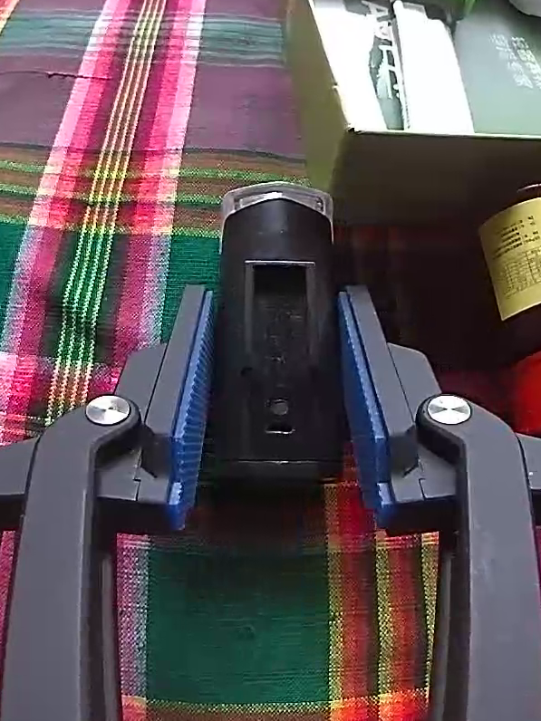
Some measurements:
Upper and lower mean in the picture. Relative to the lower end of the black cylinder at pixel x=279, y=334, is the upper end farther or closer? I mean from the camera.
farther

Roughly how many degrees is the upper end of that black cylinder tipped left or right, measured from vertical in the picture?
0°

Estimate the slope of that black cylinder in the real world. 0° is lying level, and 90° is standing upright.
3°

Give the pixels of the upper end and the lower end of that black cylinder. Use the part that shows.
x=279, y=182 and x=279, y=484

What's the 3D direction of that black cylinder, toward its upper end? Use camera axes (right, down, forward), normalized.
(0.01, -0.96, 0.27)

